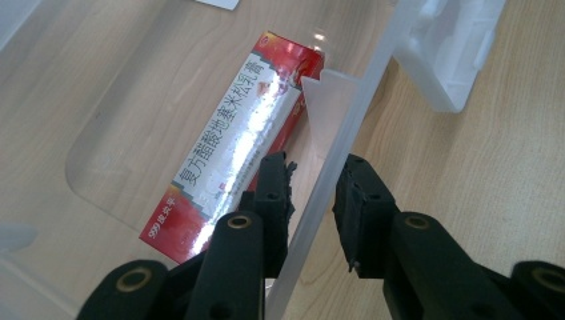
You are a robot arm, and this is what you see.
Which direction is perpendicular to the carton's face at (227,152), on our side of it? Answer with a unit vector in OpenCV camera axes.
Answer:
[-0.11, -0.23, -0.97]
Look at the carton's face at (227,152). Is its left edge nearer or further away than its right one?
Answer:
Further away
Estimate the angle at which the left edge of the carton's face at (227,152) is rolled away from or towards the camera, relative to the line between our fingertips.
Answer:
6 deg away
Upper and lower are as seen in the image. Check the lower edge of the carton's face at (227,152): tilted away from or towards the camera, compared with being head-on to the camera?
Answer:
Towards
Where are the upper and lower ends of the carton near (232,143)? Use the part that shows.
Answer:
(298,36) and (163,254)
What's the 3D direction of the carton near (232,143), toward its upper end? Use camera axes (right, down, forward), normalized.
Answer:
[0.50, -0.85, 0.15]
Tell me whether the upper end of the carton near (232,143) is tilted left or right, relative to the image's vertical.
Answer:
Right
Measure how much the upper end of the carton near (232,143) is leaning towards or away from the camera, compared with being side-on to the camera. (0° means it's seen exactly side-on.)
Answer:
7 deg away
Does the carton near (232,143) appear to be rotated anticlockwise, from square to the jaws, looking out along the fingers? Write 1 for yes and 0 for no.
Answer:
0
